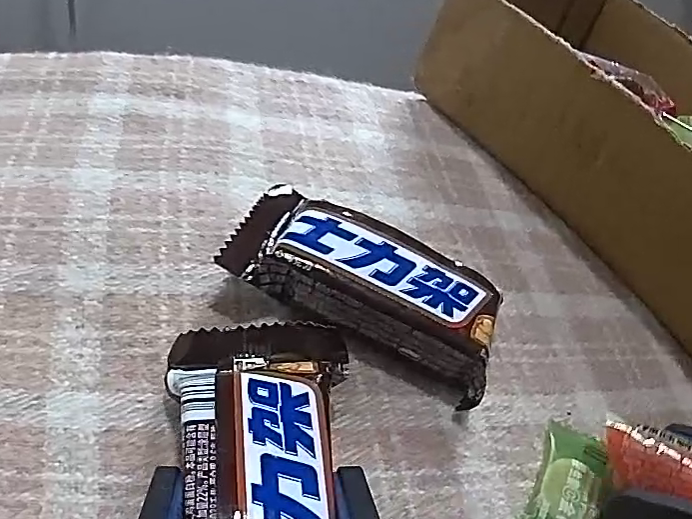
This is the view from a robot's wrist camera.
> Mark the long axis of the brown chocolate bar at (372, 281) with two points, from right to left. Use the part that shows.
(506, 351) and (236, 214)
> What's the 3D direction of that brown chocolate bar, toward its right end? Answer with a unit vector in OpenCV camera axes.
(0.89, 0.45, -0.07)
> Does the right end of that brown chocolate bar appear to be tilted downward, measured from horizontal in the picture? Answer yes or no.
yes
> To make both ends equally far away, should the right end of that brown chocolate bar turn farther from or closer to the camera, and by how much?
turn it farther from the camera by 1°
